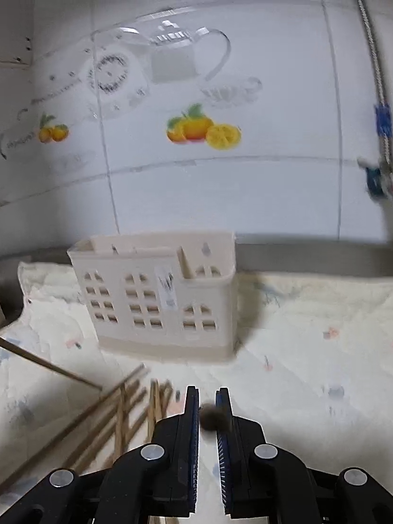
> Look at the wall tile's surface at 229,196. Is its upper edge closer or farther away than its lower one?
Closer.
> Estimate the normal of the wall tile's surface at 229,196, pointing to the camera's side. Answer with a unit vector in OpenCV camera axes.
x=-0.22, y=0.37, z=-0.90
